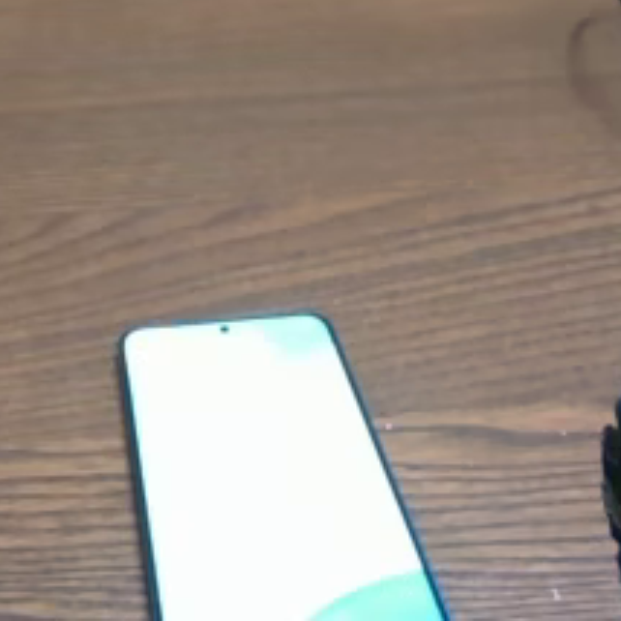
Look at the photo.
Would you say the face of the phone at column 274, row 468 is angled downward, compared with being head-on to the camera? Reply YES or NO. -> NO
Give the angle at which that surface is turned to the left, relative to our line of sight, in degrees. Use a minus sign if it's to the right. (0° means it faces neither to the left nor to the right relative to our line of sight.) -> -5
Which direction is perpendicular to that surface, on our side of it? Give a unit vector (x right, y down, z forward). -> [0.08, -0.72, -0.69]
